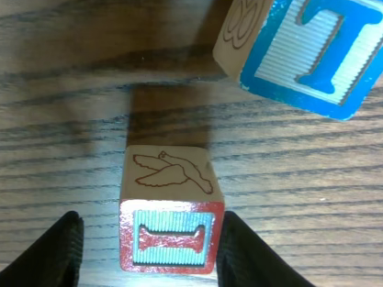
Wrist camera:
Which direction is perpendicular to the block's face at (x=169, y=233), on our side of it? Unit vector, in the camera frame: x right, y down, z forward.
[0.07, 0.40, -0.92]
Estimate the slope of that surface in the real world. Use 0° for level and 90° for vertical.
6 deg.
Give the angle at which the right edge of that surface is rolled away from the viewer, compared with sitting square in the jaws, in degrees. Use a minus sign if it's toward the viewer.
-4
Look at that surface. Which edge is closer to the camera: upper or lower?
Upper.
